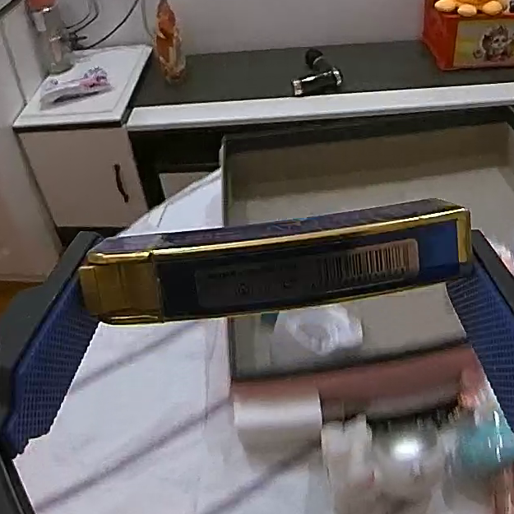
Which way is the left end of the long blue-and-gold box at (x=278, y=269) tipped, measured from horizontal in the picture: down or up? Down
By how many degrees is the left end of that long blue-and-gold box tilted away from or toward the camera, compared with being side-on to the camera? Toward the camera by 2°
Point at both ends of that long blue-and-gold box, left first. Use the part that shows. (x=81, y=288) and (x=474, y=232)
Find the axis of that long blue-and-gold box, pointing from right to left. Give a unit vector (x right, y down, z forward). (-0.99, 0.14, 0.00)
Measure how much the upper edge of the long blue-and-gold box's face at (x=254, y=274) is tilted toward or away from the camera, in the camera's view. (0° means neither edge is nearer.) Toward the camera by 15°
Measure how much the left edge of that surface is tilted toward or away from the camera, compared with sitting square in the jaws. Toward the camera by 3°
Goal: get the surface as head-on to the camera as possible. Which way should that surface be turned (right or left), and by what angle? Turn it left by 2°
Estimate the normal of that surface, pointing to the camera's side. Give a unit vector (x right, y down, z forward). (0.03, 0.23, -0.97)
